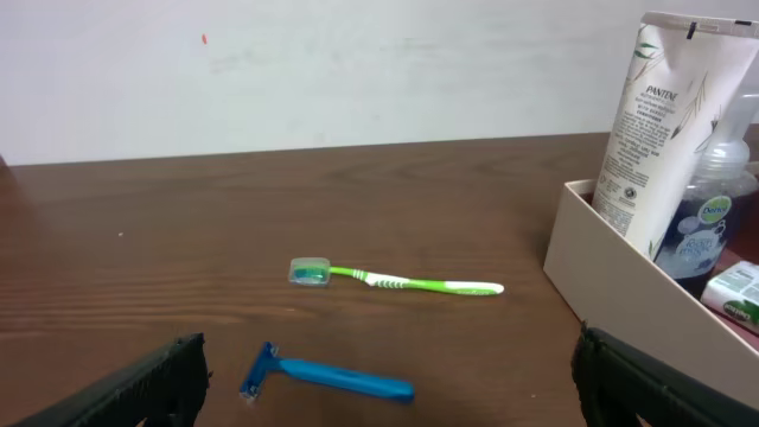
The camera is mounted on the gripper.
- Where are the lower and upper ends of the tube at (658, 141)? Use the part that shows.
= (614, 247) and (714, 12)
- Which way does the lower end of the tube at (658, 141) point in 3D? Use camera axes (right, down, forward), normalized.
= [-0.07, 0.88, 0.47]
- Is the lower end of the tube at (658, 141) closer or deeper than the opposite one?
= Deeper.
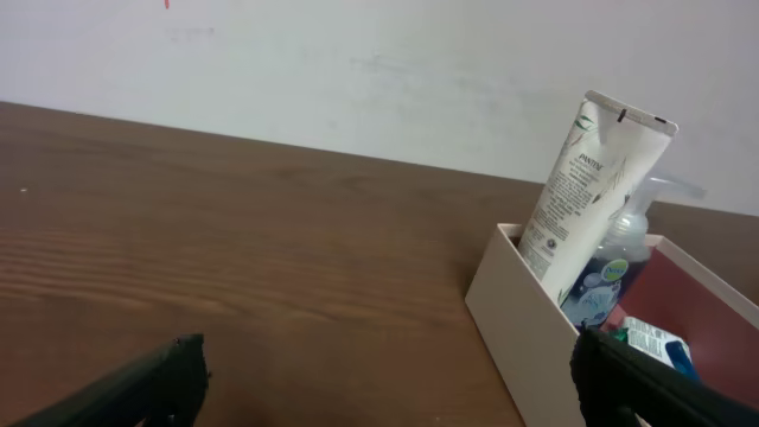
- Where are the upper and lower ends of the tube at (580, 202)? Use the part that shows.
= (636, 105) and (529, 289)
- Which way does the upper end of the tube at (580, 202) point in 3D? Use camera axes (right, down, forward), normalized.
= [0.30, -0.86, -0.41]
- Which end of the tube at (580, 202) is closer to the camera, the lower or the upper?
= Upper.
